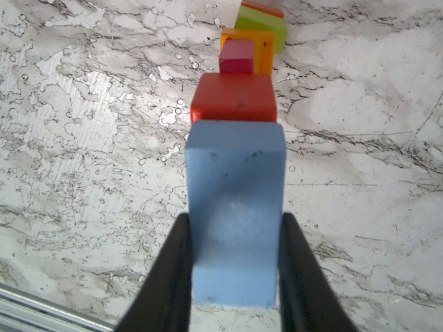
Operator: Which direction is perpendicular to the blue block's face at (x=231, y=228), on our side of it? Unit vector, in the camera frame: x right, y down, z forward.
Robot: x=-0.08, y=0.56, z=-0.83
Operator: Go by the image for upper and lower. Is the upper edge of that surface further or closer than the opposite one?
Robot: Closer
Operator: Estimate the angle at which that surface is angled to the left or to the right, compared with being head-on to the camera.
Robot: 3° to the left
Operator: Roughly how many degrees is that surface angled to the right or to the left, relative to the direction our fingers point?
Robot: 2° to the left
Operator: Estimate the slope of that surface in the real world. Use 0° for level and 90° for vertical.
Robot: 4°
